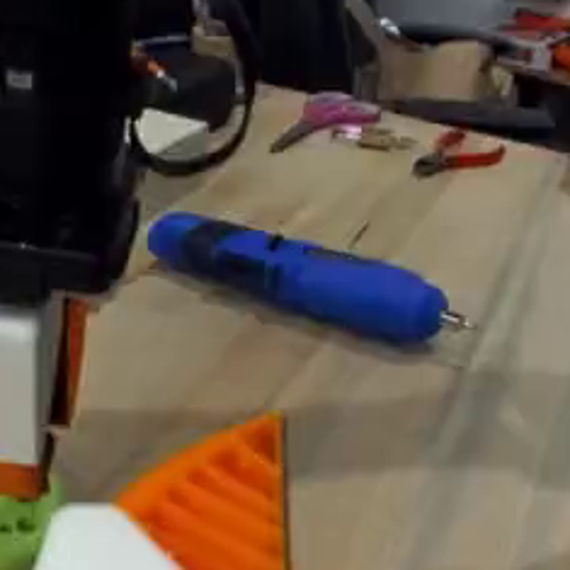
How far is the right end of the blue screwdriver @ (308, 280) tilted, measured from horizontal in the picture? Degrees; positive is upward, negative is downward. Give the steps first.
Ends: right (467, 331); left (149, 229)
Result: -18
